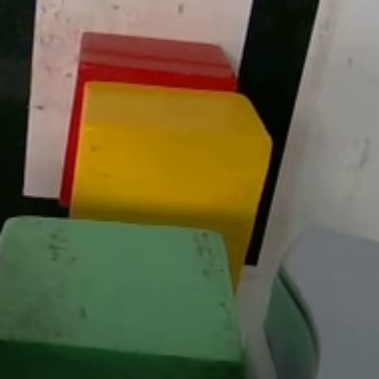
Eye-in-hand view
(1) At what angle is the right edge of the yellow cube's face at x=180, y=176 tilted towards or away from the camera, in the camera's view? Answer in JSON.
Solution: {"direction": "away", "degrees": 5}
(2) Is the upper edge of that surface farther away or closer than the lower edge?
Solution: Closer.
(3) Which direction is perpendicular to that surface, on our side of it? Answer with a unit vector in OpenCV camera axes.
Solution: x=0.10, y=0.18, z=-0.98
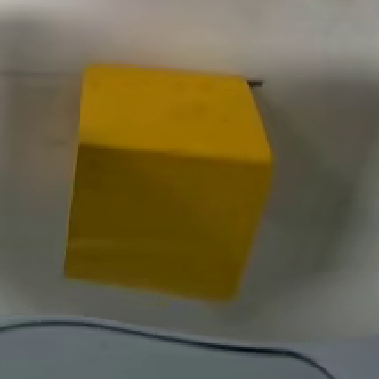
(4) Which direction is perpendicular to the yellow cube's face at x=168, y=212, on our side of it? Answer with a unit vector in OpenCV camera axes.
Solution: x=0.08, y=0.57, z=-0.82
